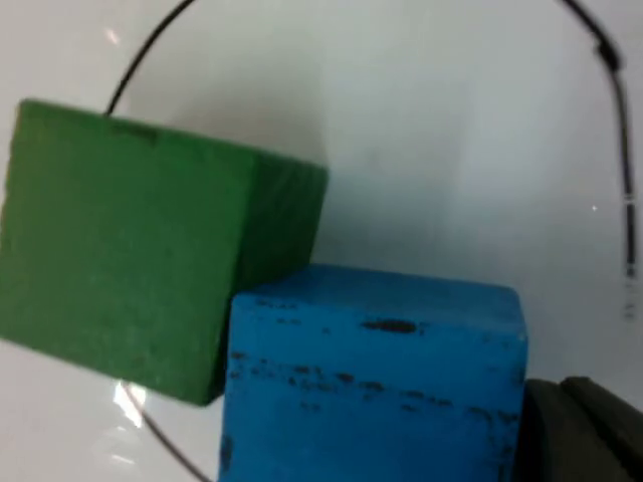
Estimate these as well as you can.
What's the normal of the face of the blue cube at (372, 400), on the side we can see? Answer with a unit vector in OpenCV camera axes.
x=-0.23, y=0.01, z=-0.97
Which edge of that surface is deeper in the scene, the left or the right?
The left edge
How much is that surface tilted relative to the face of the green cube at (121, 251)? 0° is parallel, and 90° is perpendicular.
3 deg
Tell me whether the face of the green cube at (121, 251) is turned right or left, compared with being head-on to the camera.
Left
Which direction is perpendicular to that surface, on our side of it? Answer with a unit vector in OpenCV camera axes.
x=-0.29, y=0.00, z=-0.96
